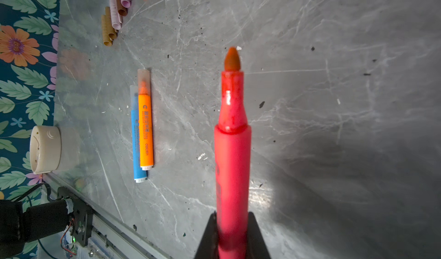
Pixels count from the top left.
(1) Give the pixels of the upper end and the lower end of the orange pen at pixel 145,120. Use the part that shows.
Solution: 144,69 and 147,170
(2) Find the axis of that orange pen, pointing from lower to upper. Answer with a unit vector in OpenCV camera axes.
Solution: (-0.08, -0.99, 0.12)
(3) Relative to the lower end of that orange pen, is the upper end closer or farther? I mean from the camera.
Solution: Farther.
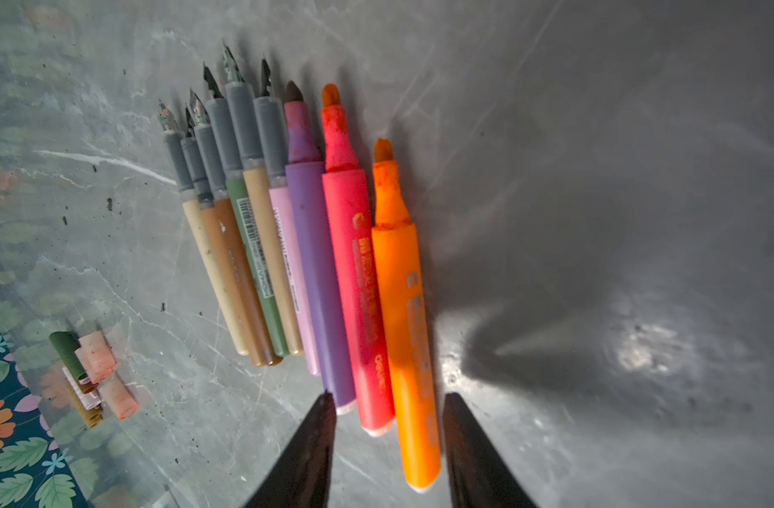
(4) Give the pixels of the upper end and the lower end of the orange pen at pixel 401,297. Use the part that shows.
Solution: 382,138 and 426,491
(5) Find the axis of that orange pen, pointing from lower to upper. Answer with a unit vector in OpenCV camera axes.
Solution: (-0.13, -0.97, -0.20)
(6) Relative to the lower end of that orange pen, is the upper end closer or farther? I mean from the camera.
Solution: Closer.
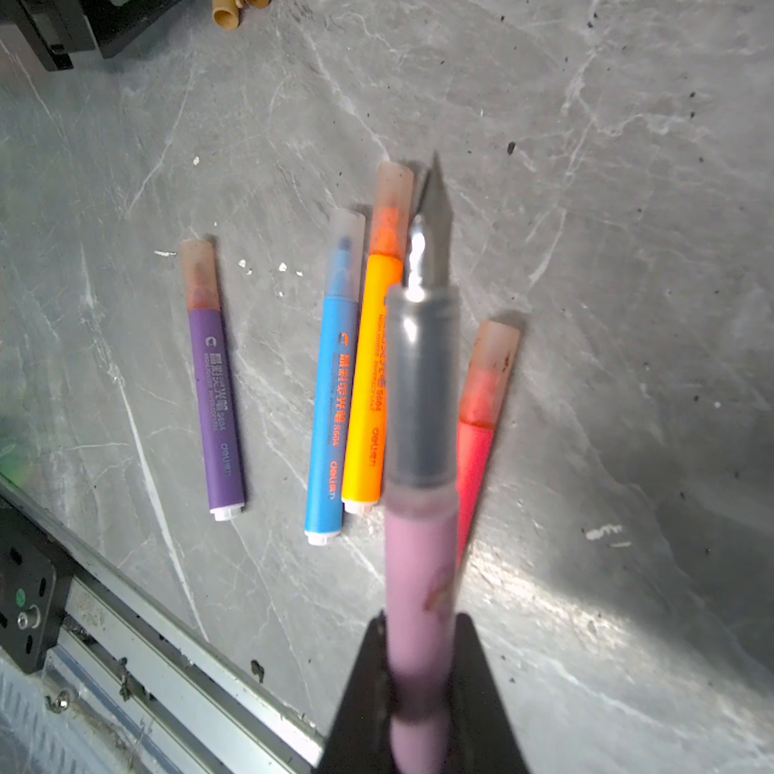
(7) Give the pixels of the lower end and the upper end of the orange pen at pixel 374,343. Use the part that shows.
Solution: 356,514 and 393,162
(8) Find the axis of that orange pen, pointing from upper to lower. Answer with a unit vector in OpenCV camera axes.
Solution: (-0.11, 0.99, -0.01)
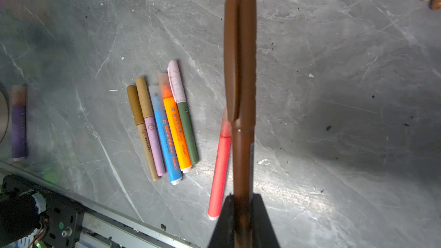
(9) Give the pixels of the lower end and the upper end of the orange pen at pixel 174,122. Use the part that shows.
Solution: 188,171 and 161,73
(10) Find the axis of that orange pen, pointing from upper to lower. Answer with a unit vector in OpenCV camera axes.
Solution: (0.32, 0.94, -0.10)
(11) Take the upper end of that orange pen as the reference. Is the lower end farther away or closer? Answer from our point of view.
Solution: Closer.
